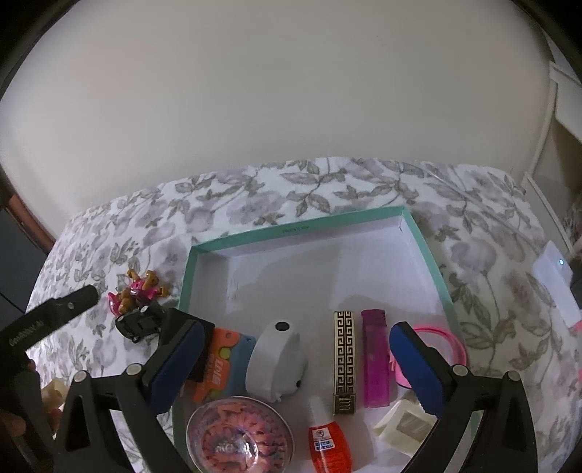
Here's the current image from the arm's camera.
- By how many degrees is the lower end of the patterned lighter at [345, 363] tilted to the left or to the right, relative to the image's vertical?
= 2 degrees to the right
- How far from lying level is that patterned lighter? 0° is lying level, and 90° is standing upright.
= 1 degree
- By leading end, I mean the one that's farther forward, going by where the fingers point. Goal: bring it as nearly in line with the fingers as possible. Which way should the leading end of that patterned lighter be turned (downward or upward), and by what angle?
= turn it 41 degrees downward
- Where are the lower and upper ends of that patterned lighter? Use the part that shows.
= [345, 414] and [342, 310]
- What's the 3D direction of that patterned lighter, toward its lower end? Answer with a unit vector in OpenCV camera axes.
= (-0.04, 0.77, -0.63)
